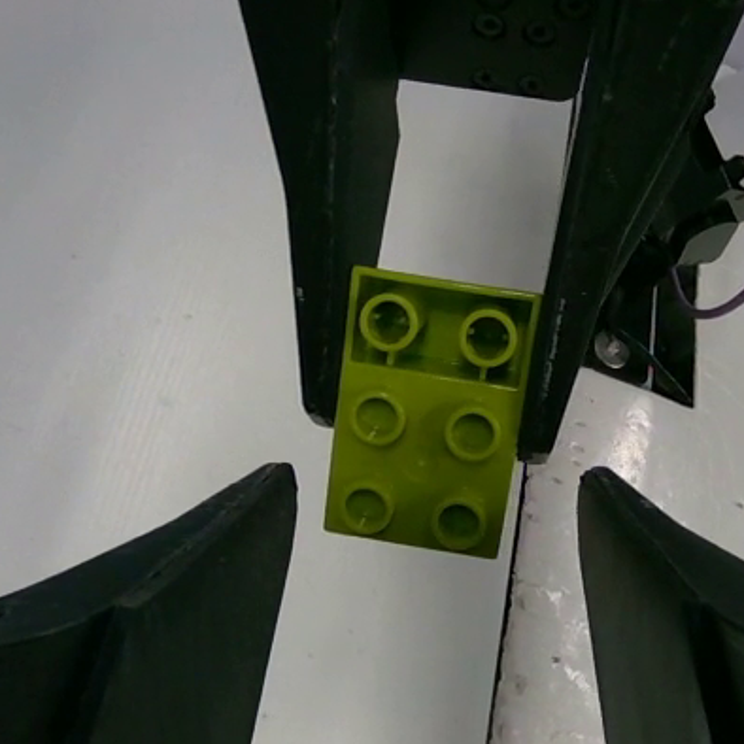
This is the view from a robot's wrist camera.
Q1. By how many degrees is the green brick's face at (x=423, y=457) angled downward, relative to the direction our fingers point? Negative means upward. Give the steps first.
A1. Normal (right, down, forward): x=-0.18, y=0.22, z=-0.96
Fingers: x=0.08, y=-0.75, z=0.66
Result: -36

